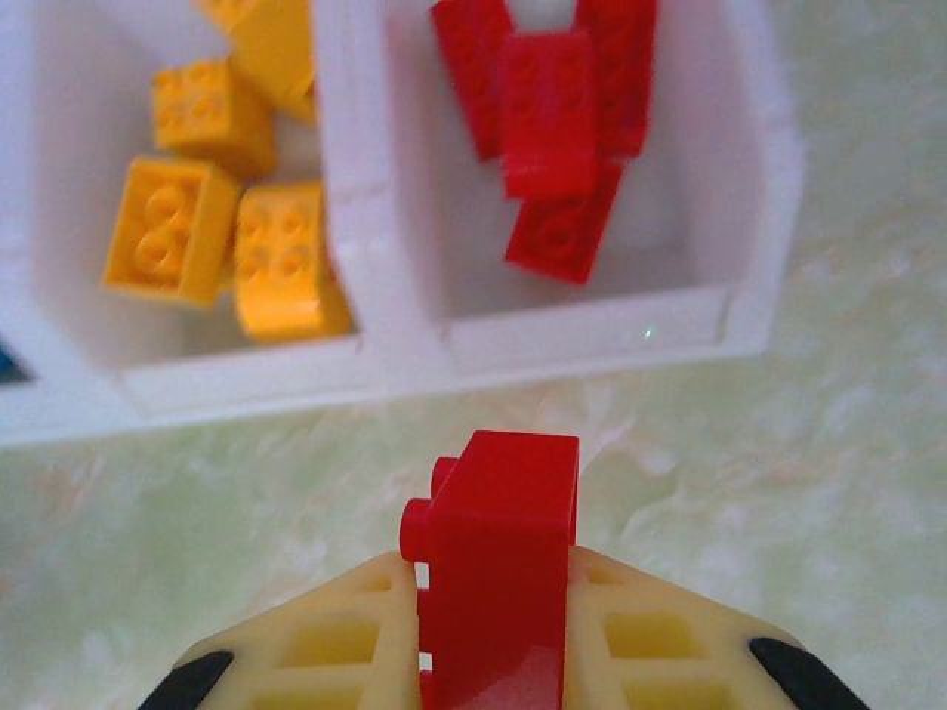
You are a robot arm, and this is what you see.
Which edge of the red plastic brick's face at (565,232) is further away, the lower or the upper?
the upper edge
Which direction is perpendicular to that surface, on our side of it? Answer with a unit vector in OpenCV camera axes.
[-0.26, -0.11, -0.96]
